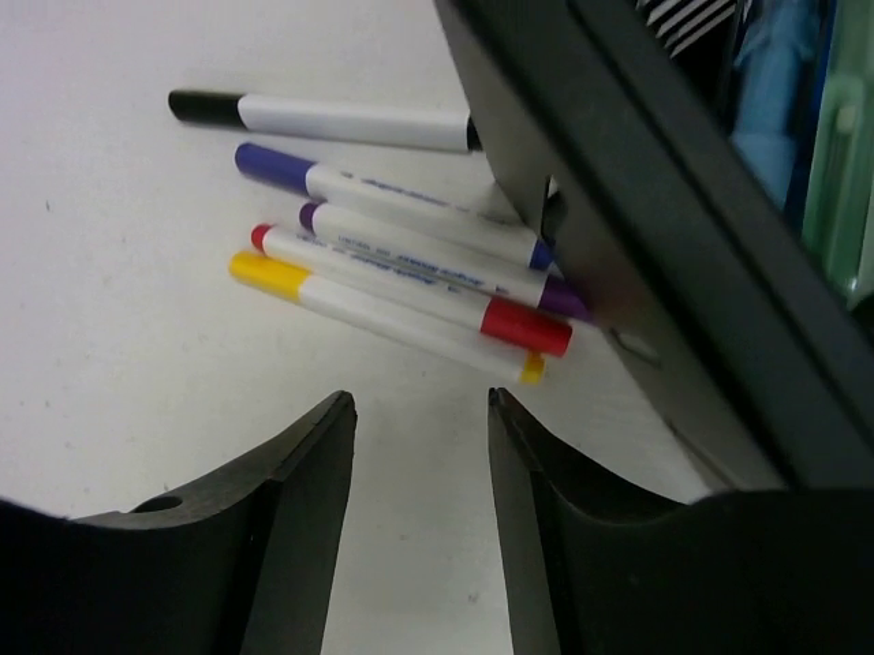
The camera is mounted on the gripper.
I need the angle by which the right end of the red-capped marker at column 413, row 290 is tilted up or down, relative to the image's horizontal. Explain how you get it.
Ends: right column 569, row 343; left column 251, row 235
Result: 19 degrees down

